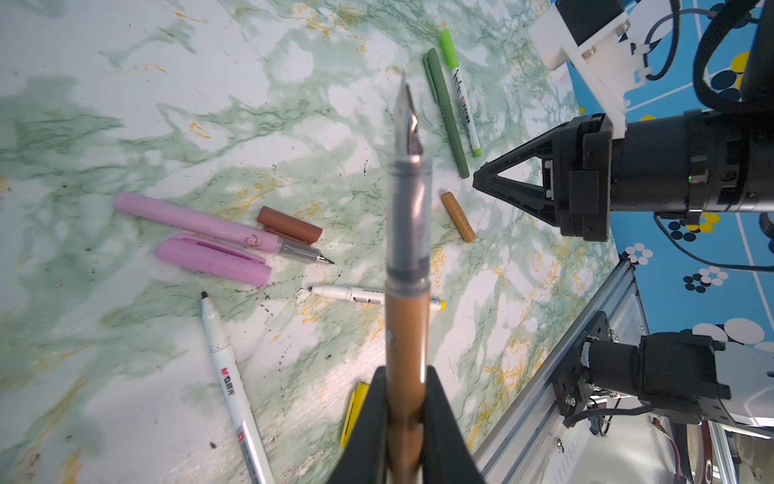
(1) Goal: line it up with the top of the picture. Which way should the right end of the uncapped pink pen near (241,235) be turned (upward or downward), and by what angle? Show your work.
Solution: Ends: right (331,259); left (115,200)
Result: turn it upward by 15°
